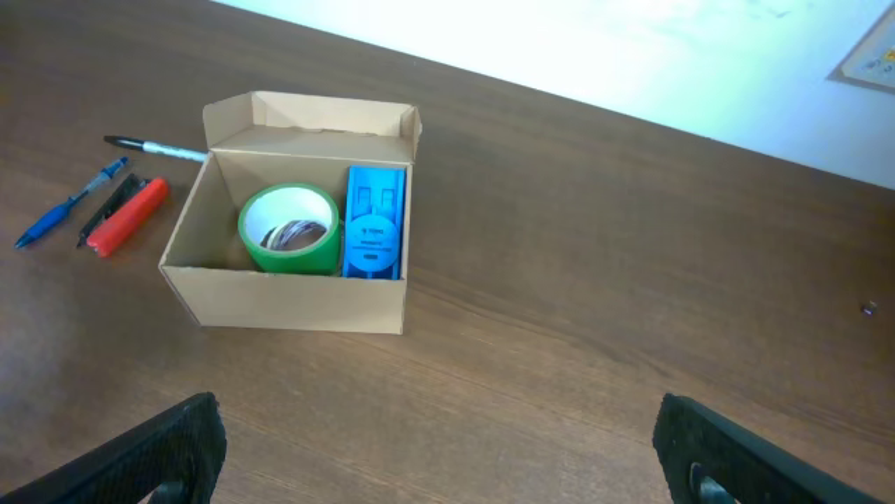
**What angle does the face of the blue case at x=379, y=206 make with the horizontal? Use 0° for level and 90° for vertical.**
23 degrees

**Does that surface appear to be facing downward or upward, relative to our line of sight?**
up

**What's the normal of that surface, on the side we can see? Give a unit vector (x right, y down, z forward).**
[0.10, -0.22, -0.97]

